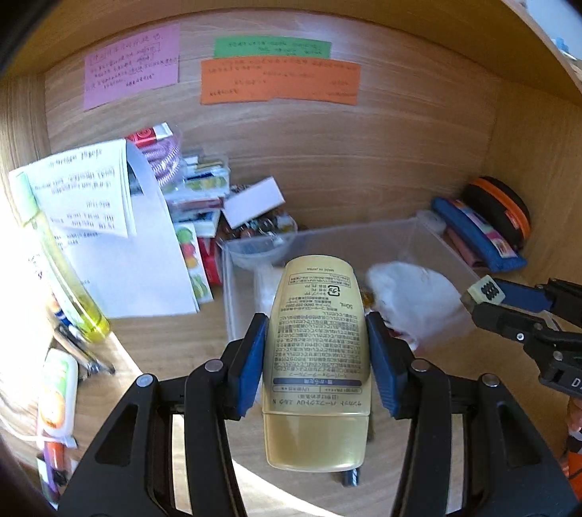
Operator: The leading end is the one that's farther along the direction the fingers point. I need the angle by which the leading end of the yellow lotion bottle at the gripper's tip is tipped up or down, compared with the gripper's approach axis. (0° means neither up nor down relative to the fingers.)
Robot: up by 39°
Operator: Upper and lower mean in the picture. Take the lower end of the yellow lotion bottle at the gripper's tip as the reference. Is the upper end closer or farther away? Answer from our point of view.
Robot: farther away
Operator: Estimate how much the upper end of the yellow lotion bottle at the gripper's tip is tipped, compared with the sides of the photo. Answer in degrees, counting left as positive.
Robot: 0
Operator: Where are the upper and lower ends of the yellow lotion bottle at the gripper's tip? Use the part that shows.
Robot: column 318, row 255 and column 317, row 472
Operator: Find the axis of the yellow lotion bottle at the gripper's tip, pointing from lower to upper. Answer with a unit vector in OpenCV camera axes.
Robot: x=0.07, y=-0.81, z=0.58
